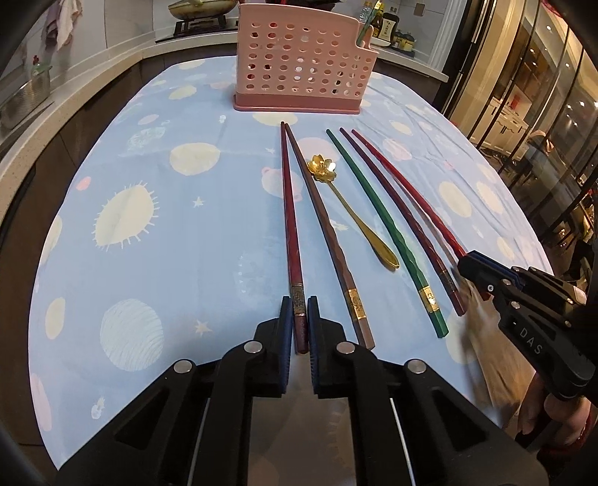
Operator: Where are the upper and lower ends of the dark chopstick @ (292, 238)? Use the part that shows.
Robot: (282, 122) and (303, 353)
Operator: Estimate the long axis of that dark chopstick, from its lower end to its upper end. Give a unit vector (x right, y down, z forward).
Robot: [-0.09, -0.84, 0.54]
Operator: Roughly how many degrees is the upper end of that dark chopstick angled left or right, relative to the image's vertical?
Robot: 5 deg left
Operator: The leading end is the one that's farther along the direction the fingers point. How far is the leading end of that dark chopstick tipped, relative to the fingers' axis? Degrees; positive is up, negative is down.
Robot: 42
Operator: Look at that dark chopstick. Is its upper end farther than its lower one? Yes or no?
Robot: yes
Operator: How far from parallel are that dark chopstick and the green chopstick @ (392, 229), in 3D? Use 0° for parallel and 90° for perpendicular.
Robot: 11 deg
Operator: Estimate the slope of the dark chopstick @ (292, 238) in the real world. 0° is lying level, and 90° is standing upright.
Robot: 1 deg
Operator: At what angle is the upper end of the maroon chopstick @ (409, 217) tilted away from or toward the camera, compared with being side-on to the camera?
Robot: 26 deg away
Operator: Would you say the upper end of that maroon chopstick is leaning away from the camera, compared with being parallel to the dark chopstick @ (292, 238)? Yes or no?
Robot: no
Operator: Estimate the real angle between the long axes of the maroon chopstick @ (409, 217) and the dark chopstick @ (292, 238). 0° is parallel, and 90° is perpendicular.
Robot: 15 deg
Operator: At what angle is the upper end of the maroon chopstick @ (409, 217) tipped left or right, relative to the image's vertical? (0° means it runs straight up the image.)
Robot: 33 deg left
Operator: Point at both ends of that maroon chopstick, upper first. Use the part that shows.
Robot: (340, 128) and (463, 314)
